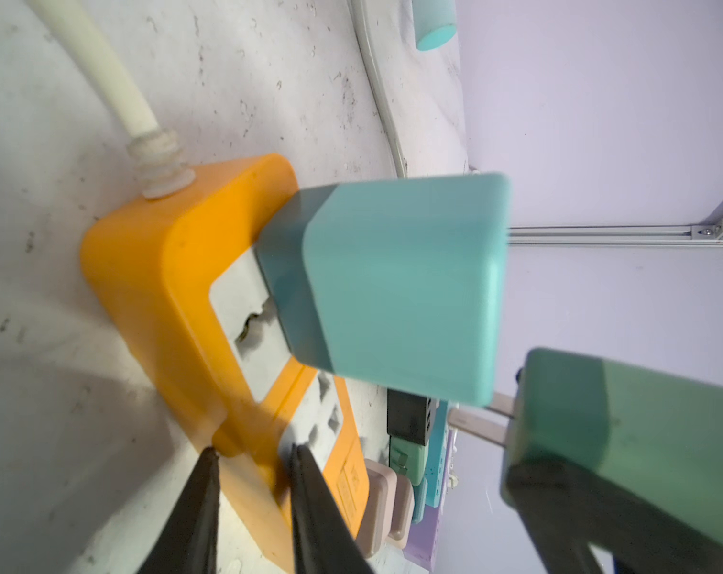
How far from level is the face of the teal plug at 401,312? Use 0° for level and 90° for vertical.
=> 88 degrees
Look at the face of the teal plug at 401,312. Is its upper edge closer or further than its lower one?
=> closer
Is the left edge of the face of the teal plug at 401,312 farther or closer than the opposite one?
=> farther
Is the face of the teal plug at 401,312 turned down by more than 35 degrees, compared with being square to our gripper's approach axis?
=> no
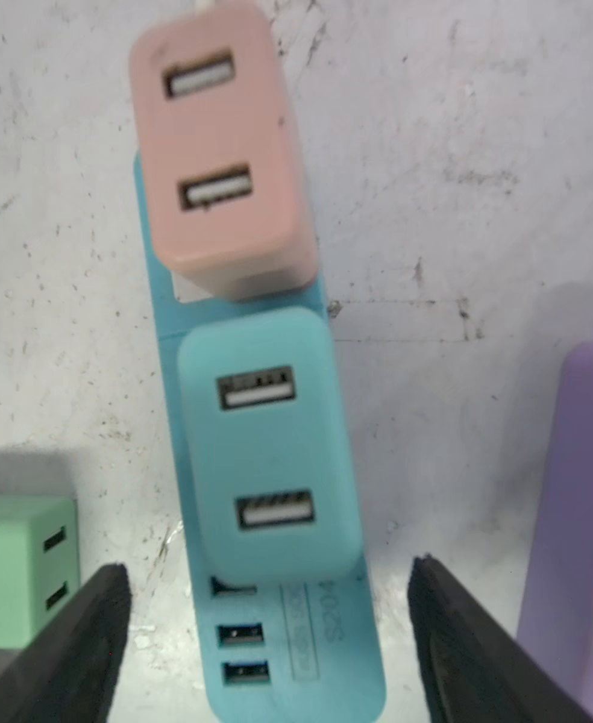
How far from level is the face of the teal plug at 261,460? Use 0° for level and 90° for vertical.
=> 1 degree
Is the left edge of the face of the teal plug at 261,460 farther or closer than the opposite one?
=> farther
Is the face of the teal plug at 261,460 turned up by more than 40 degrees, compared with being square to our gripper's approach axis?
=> no
